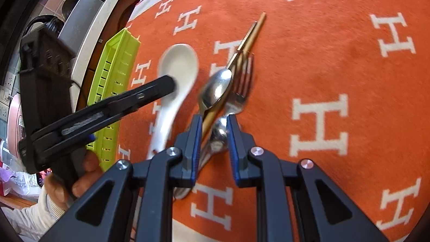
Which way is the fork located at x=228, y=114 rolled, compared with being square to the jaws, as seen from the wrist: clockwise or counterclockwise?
CW.
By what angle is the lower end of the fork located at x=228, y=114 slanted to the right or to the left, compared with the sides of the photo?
25° left.
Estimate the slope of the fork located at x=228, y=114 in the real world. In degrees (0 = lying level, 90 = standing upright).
5°.
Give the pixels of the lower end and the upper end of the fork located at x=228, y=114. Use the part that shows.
x=199, y=172 and x=254, y=54
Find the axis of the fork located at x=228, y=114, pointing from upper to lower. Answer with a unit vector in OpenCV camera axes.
[-0.42, 0.91, 0.01]
